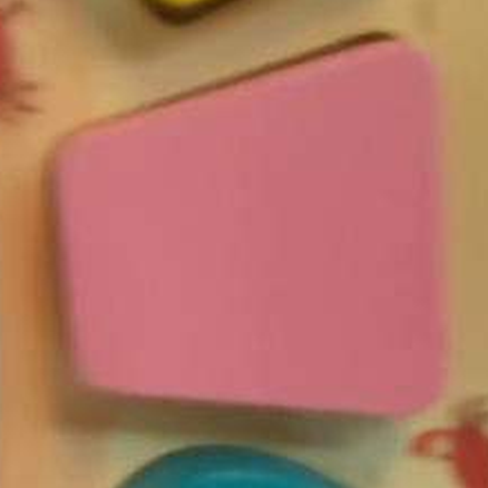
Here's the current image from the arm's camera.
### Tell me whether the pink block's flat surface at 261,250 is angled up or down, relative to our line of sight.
down

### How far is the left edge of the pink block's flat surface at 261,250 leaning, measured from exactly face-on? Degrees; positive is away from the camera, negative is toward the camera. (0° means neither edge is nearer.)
-7

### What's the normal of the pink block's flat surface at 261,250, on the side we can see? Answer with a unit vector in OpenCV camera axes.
[0.11, 0.15, -0.98]

